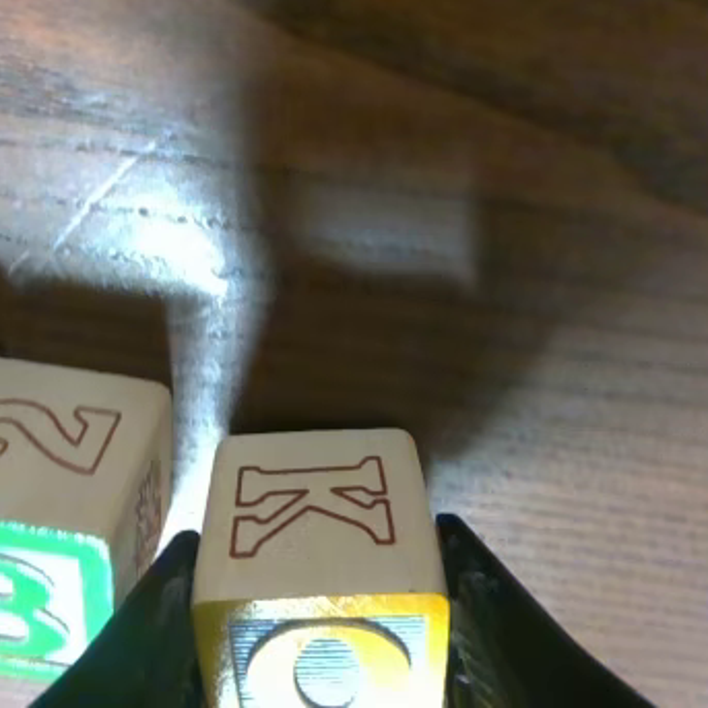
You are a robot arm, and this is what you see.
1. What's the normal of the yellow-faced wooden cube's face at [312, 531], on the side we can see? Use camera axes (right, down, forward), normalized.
x=0.00, y=-0.84, z=-0.55
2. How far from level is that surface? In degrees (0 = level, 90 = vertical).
89 degrees
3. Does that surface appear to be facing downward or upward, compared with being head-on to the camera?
up
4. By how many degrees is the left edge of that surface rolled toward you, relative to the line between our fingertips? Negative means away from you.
-2
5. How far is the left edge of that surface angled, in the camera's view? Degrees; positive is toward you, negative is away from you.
-2
